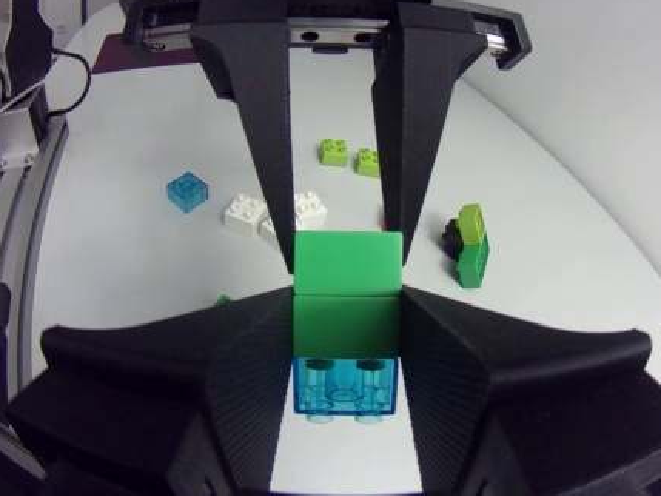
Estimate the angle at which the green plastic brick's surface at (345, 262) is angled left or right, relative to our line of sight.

3° right

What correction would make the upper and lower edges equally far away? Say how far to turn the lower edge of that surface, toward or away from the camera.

0°

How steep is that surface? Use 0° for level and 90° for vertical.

39°

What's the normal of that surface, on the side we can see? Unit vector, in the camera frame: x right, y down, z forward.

x=0.00, y=-0.04, z=-1.00

